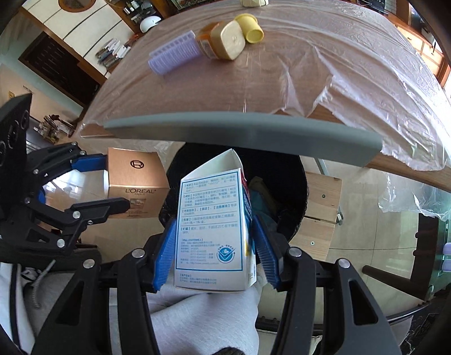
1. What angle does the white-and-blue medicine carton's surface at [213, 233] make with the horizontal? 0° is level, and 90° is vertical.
9°
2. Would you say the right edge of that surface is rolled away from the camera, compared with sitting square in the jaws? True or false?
False
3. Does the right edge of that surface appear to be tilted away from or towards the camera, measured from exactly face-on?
Towards the camera
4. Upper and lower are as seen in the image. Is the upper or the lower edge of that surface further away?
The upper edge
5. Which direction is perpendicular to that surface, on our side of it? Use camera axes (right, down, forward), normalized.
(-0.30, -0.45, -0.84)
